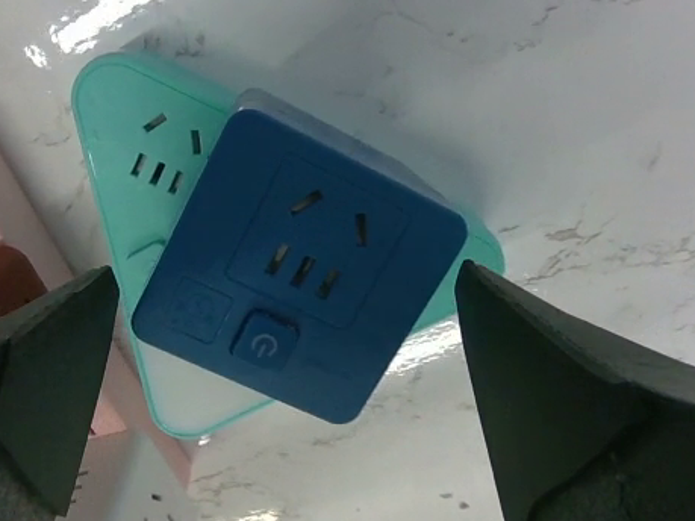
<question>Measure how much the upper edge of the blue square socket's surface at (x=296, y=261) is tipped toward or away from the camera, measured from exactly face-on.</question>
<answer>20 degrees toward the camera</answer>
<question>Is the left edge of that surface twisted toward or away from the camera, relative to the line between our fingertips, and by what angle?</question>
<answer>3 degrees toward the camera</answer>
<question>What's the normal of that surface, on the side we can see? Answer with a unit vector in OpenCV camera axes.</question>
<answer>[0.14, 0.34, -0.93]</answer>
